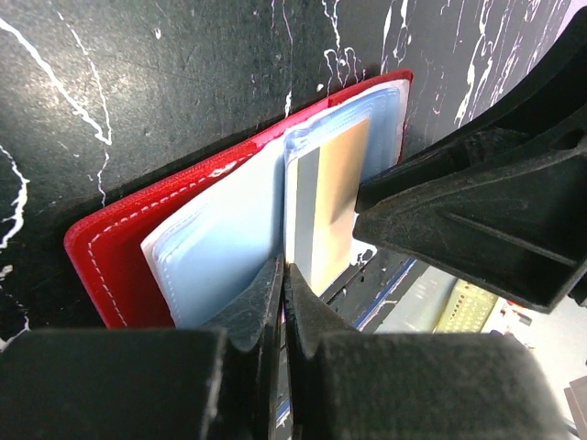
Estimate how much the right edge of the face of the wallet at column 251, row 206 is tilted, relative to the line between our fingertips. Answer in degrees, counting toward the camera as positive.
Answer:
-48
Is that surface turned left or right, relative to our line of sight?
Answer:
right
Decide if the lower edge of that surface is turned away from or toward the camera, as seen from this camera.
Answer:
away
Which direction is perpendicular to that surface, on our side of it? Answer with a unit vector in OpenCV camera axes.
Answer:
[0.75, 0.36, -0.55]
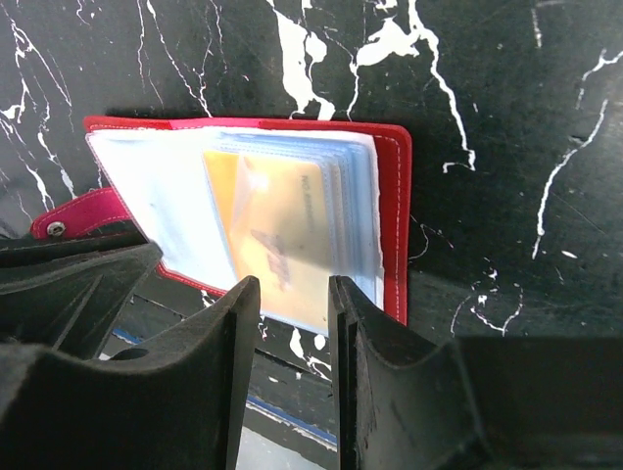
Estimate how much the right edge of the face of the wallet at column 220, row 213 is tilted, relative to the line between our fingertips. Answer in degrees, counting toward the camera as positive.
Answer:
31
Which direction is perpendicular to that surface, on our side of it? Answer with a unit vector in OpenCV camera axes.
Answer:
[-0.49, 0.57, -0.66]
